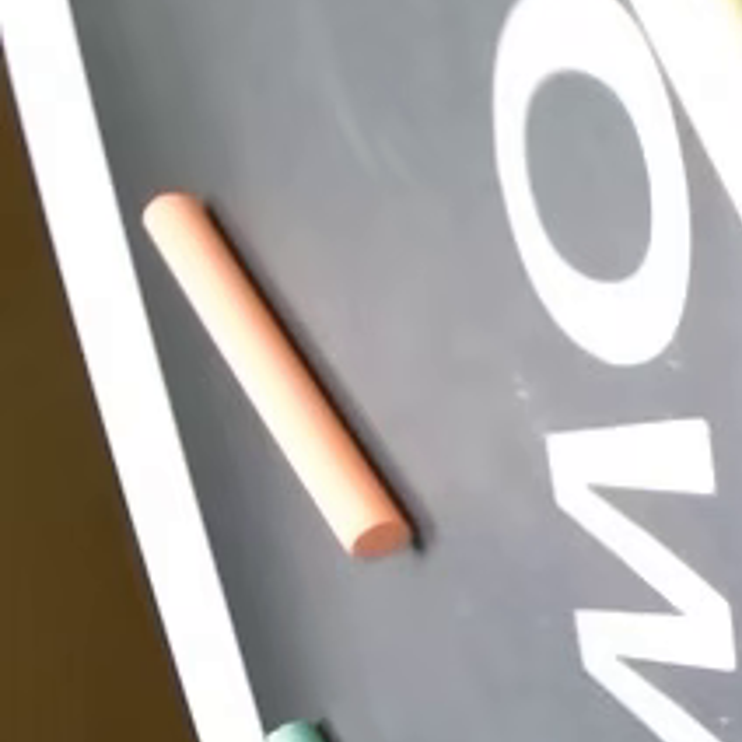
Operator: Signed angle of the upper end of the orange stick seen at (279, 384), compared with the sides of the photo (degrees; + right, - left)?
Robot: -32
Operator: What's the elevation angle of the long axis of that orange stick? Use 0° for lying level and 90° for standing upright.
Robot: 0°
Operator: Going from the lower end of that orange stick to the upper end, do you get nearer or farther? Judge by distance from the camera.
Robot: farther
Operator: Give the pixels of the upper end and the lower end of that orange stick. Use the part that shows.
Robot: (164, 194) and (385, 554)
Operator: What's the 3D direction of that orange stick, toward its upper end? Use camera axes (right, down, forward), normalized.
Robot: x=-0.36, y=-0.65, z=0.67
